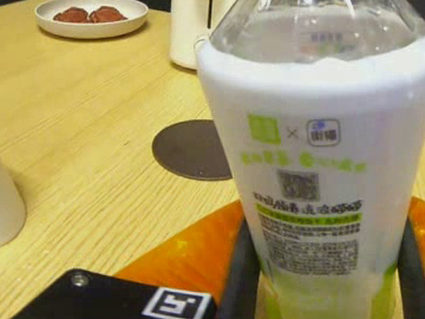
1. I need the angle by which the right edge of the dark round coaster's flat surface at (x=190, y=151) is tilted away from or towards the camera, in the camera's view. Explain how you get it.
Normal (right, down, forward): [0.08, -0.76, -0.65]
Result: 5° away from the camera.
